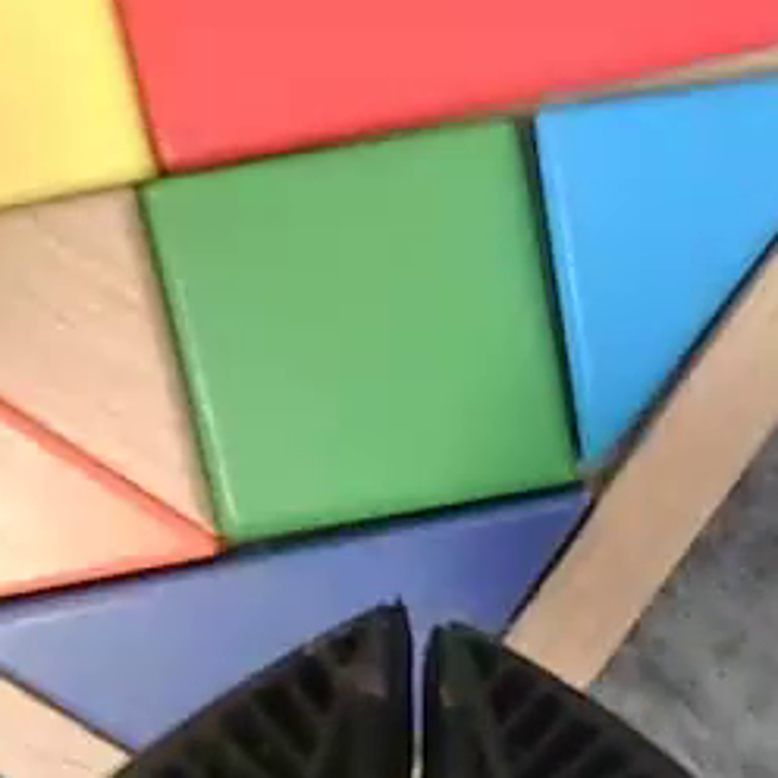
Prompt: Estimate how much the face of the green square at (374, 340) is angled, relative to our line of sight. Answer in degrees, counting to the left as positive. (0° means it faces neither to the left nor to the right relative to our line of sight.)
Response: 5

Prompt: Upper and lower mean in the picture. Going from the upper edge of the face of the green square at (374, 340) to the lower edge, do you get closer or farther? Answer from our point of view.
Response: Farther

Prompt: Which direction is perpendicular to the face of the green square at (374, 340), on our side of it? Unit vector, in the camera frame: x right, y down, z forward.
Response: x=-0.07, y=0.18, z=-0.98

